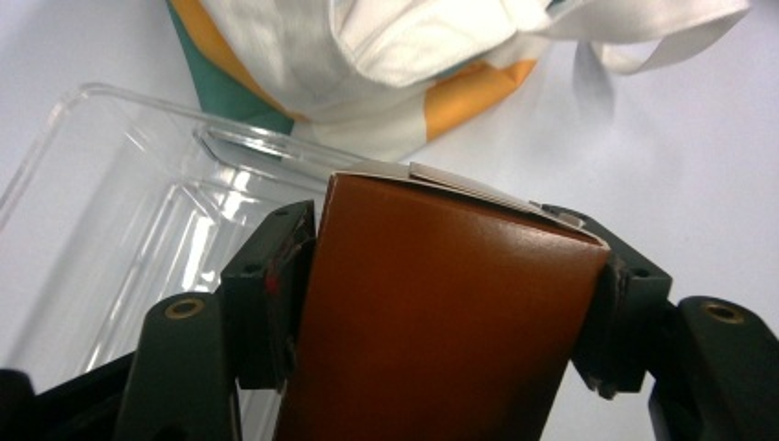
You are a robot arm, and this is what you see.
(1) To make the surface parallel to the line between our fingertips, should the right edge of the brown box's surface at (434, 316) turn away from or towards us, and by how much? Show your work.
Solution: Normal (right, down, forward): x=-0.03, y=0.14, z=-0.99
Line between the fingertips: x=1.00, y=0.01, z=0.00
Result: Turn it 2 degrees away from us
